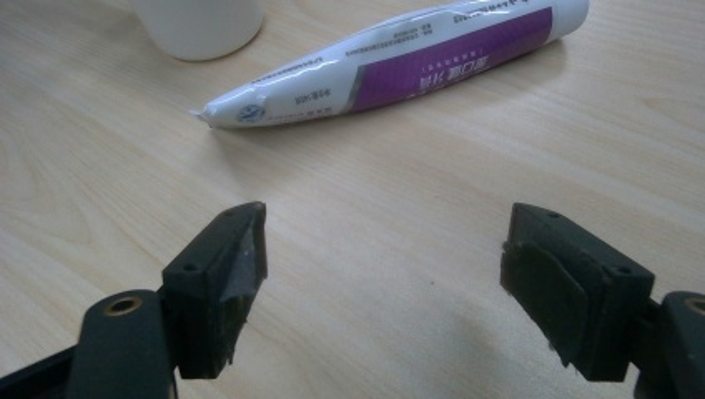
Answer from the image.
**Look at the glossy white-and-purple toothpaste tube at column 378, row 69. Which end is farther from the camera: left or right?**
the right end

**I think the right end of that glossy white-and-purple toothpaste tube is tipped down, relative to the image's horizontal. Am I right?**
no

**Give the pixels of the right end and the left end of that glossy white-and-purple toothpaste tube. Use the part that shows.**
column 589, row 10 and column 198, row 121

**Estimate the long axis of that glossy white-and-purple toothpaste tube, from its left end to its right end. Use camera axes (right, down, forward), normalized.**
x=0.94, y=-0.31, z=0.14

